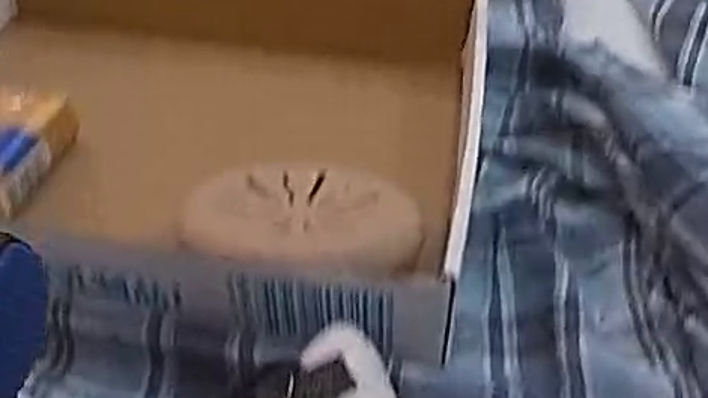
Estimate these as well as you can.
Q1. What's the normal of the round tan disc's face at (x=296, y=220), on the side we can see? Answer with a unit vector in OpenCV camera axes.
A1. [0.02, -0.90, -0.43]

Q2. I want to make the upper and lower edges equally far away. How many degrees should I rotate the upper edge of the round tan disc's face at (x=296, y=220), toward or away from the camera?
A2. Turn it 63° toward the camera.

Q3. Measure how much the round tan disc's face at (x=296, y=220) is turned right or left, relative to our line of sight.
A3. 0°.

